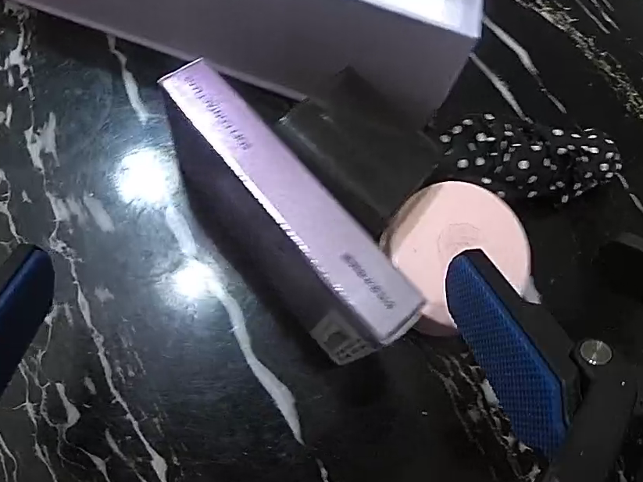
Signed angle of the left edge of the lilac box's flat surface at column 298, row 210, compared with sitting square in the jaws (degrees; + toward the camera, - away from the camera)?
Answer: 1
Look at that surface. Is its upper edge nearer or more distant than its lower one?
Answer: more distant
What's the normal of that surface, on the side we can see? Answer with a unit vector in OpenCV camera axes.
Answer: x=0.16, y=-0.32, z=-0.93
